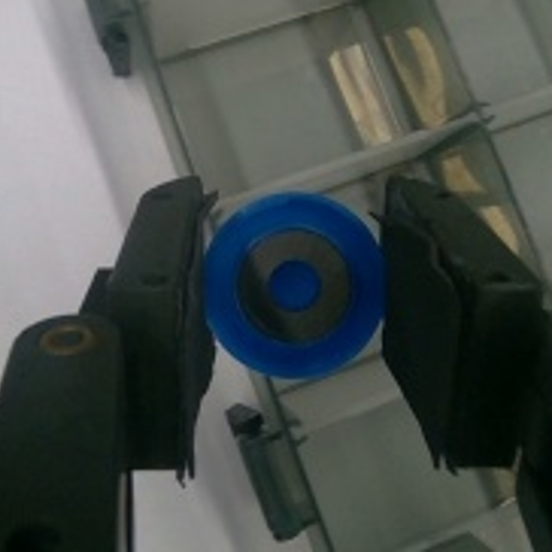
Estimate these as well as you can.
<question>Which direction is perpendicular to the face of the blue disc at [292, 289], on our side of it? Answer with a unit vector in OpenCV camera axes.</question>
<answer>[0.02, 0.12, -0.99]</answer>
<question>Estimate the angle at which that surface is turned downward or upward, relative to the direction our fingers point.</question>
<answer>Up by 18°</answer>
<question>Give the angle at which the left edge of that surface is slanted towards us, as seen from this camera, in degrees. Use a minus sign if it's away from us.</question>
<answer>3</answer>
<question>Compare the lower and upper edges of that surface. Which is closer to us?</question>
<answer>Upper</answer>
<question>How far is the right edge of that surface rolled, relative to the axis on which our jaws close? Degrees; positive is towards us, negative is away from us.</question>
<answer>3</answer>
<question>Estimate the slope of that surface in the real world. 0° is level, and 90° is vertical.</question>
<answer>11°</answer>
